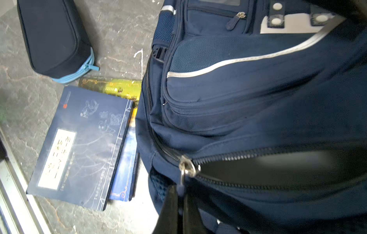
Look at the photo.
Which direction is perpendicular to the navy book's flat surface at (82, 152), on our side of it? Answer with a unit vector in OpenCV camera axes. x=0.06, y=-0.17, z=-0.98
